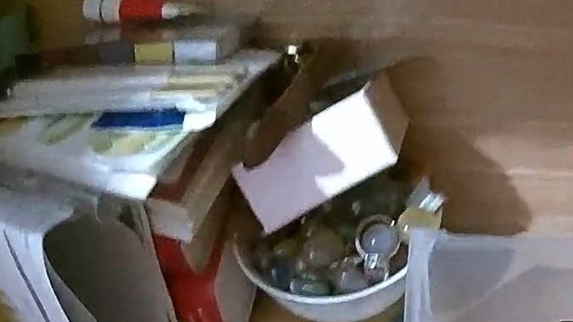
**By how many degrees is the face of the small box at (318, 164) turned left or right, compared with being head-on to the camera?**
11 deg left

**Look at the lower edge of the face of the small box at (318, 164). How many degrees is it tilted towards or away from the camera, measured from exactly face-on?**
20 deg away

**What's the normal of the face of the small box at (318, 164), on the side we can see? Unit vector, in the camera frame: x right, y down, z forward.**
x=-0.24, y=0.34, z=-0.91

